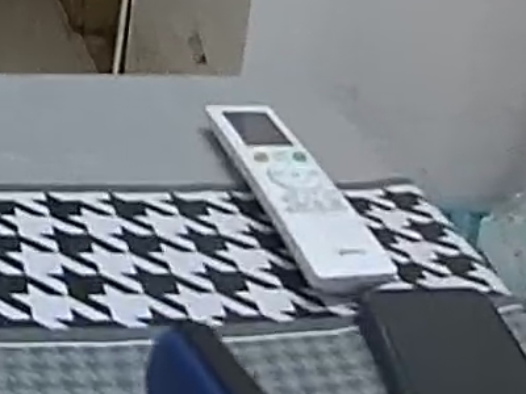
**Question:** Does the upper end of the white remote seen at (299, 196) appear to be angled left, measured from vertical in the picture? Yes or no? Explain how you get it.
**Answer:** Ends: upper (221, 97); lower (371, 298)
Result: Yes.

